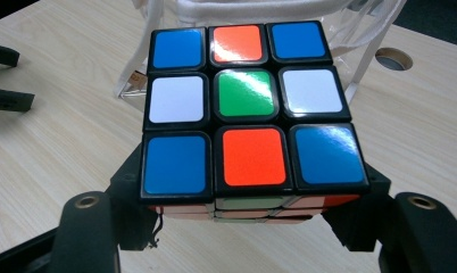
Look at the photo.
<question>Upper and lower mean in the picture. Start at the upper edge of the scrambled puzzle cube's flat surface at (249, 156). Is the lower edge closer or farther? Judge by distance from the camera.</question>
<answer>Closer.</answer>
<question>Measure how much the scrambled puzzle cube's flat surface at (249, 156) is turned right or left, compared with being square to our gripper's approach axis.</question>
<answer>3° left.</answer>
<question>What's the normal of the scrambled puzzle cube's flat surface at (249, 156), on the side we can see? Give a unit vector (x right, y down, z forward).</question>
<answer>[0.01, -0.41, -0.91]</answer>
